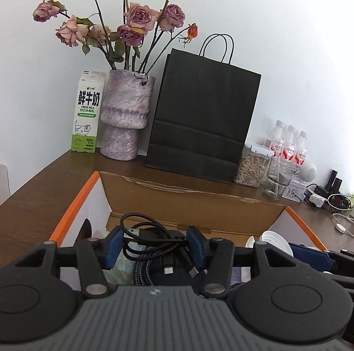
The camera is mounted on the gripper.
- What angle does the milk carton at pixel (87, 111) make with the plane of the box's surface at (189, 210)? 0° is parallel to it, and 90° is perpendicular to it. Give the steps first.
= Ends: lower (83, 151); upper (94, 71)
Axis, upper to lower (right, down, forward): x=-0.24, y=0.91, z=0.33
Other normal: x=0.10, y=0.38, z=-0.92
Result: 1 degree
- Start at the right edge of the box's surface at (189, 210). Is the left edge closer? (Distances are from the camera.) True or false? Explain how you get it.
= Normal (right, down, forward): x=0.10, y=0.38, z=-0.92
Result: True
